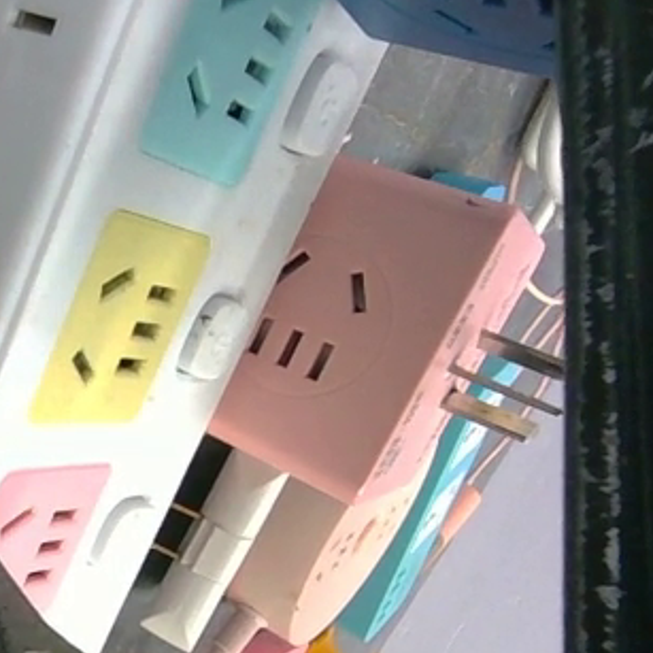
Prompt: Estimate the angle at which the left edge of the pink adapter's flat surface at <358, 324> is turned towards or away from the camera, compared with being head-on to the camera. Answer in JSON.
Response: {"direction": "away", "degrees": 11}

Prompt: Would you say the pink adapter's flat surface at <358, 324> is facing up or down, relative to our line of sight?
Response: up

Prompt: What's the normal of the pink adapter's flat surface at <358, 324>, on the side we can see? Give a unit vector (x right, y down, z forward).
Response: [-0.21, -0.15, -0.97]

